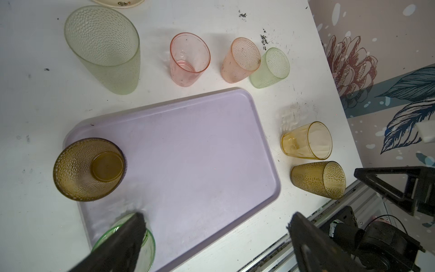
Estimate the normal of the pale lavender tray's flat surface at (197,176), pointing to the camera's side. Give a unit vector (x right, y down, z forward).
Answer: [0.39, -0.15, -0.91]
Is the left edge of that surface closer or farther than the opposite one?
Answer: Closer.
